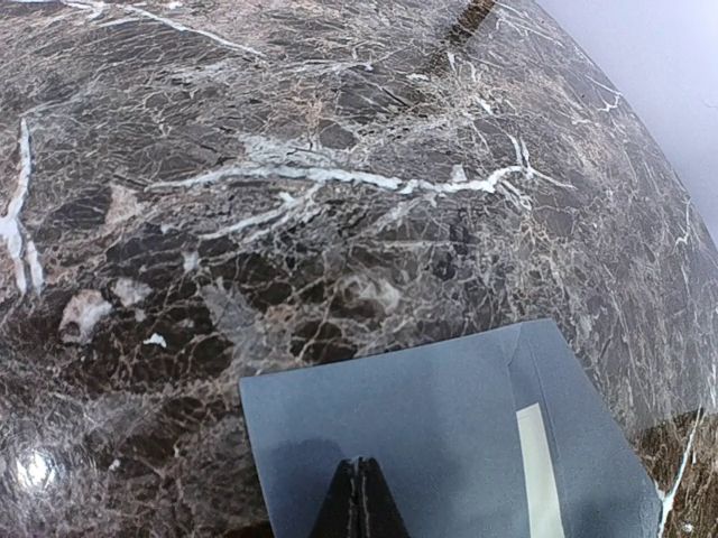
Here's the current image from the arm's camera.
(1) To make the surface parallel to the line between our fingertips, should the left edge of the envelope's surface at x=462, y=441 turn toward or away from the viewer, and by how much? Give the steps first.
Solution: Normal (right, down, forward): x=0.38, y=-0.41, z=-0.83
Line between the fingertips: x=1.00, y=-0.02, z=0.01
Result: turn it away from the viewer by 22 deg
